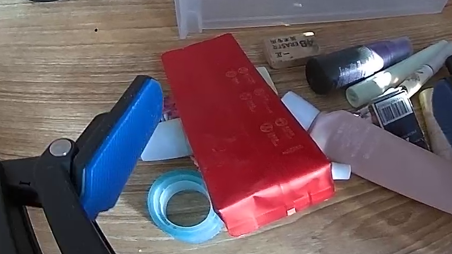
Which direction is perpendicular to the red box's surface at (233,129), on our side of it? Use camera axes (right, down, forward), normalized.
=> [-0.15, -0.63, -0.77]
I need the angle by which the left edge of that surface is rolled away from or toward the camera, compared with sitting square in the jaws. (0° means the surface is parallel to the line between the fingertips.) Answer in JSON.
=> {"direction": "away", "degrees": 1}
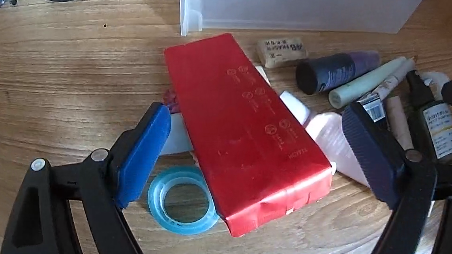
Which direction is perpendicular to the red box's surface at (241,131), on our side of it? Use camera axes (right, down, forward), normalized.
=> [-0.08, -0.56, -0.82]
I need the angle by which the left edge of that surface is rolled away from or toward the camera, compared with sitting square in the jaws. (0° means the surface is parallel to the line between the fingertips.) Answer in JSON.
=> {"direction": "none", "degrees": 0}
